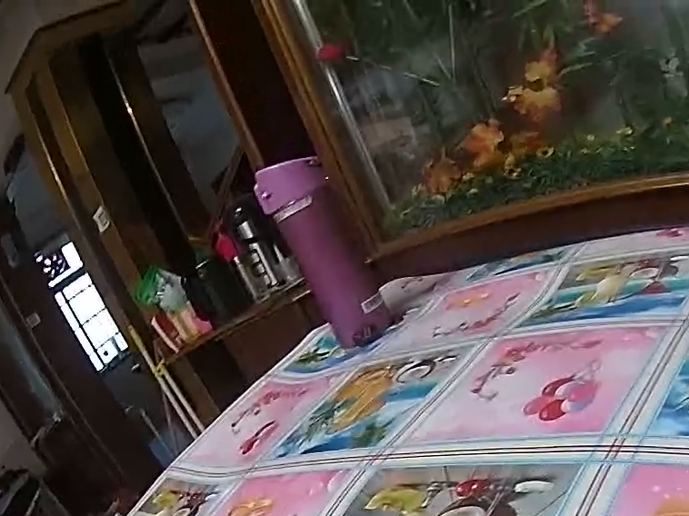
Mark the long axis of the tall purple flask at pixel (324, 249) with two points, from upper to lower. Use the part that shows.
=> (278, 159) and (372, 340)
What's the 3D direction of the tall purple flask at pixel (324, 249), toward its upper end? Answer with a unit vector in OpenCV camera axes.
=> x=-0.46, y=-0.89, z=-0.07
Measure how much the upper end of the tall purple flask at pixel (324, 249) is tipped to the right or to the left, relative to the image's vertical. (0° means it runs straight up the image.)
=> 27 deg left.
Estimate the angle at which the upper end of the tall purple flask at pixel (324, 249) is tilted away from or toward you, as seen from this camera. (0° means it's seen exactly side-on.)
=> 2 deg toward.
